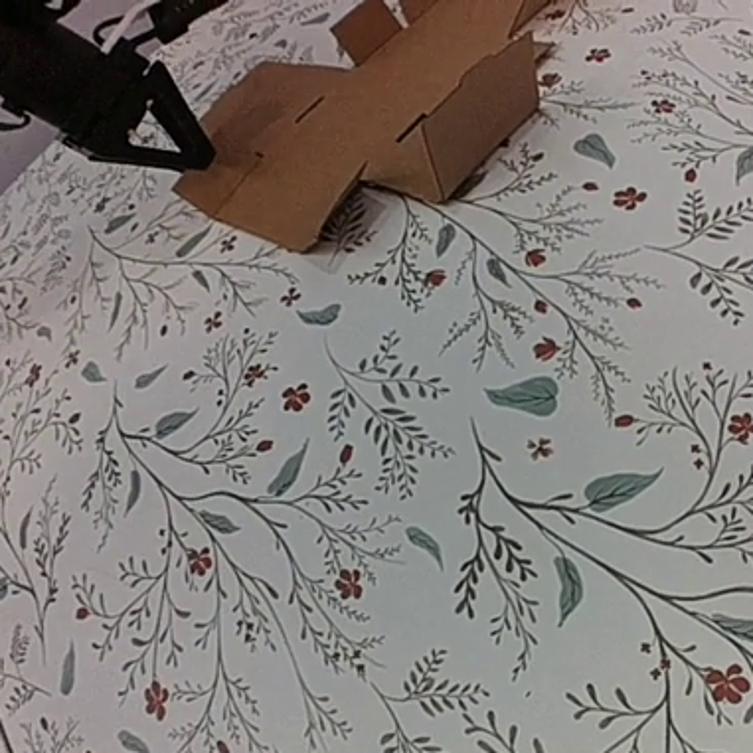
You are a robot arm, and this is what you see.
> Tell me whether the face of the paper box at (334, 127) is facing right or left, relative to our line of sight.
Left.
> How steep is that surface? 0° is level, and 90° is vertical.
1 deg.
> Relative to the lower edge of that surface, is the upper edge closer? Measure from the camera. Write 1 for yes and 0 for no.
0
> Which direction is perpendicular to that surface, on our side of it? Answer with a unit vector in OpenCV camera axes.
[-0.40, -0.50, -0.77]
